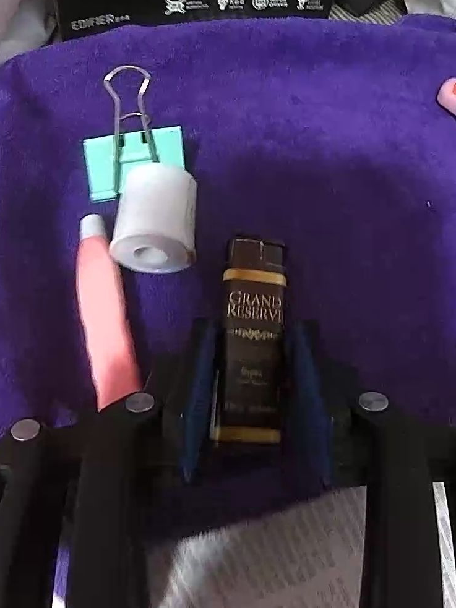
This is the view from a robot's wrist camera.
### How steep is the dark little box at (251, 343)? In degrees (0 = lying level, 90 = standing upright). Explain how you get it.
Ends: upper (257, 238); lower (244, 447)
Axis, lower to upper (right, down, forward): x=0.09, y=-0.93, z=0.36
Up: x=0.08, y=-0.30, z=-0.95
Result: 3°

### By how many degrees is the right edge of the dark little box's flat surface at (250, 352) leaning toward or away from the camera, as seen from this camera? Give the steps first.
Normal (right, down, forward): x=0.08, y=-0.35, z=-0.93
Result: 8° away

